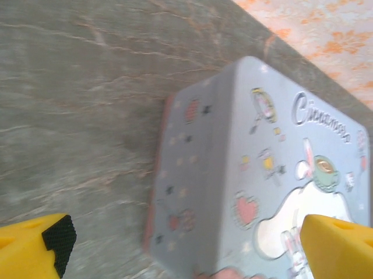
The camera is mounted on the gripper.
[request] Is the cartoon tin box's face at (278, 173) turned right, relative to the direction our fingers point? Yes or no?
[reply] Yes
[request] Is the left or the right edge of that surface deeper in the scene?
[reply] Right
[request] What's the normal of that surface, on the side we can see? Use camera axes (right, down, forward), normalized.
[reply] x=0.57, y=-0.07, z=-0.82
